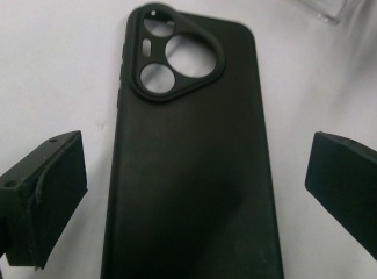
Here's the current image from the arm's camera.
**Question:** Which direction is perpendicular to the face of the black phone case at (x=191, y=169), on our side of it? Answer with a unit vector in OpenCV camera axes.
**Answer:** (0.25, -0.33, -0.91)

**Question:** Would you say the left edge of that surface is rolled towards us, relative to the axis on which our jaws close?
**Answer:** Yes

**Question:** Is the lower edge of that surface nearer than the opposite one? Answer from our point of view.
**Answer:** Yes

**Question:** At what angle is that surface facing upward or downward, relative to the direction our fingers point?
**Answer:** 37° up

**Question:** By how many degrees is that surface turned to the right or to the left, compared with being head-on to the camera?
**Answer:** 16° right

